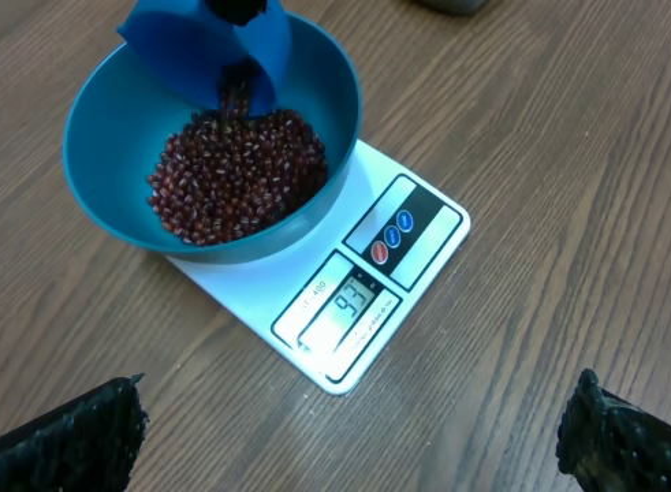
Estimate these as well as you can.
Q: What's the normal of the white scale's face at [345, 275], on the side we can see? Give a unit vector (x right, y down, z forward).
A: [-0.03, -0.34, -0.94]
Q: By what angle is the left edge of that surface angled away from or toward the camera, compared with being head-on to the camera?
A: Away from the camera by 1°.
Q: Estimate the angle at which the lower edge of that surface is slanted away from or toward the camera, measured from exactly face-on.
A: Toward the camera by 16°.
